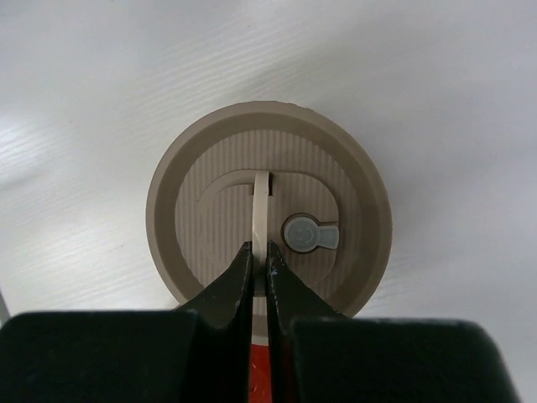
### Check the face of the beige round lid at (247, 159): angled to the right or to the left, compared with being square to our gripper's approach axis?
Left.

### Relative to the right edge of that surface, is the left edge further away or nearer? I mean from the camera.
Further away.

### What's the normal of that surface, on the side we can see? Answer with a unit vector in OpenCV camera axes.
[-0.15, 0.10, -0.98]

